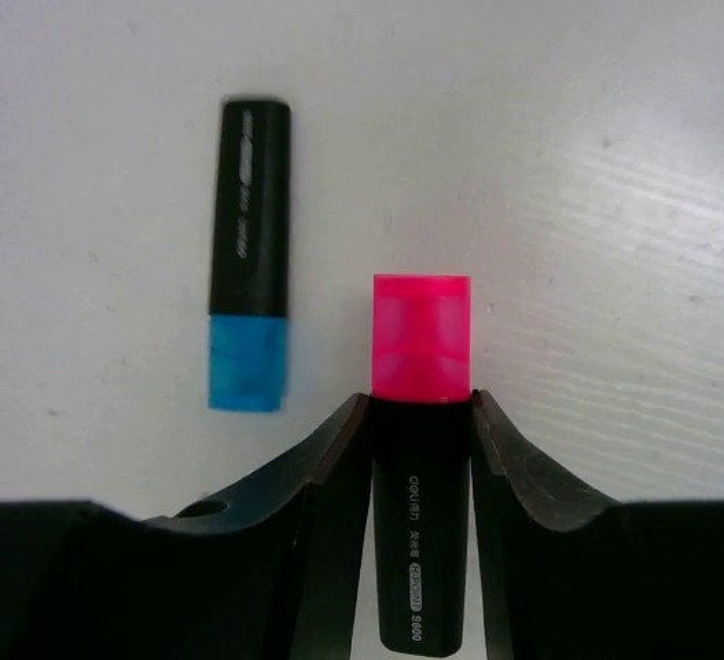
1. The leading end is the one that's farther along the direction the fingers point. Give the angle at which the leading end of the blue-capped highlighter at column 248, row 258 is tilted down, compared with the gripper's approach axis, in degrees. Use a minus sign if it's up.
-40
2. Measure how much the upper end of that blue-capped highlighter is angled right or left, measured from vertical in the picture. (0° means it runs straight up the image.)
Right by 2°.
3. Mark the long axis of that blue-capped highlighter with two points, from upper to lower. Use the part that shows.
column 254, row 97 and column 244, row 411
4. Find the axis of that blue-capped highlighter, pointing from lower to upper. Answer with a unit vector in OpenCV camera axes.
[0.03, -1.00, 0.01]
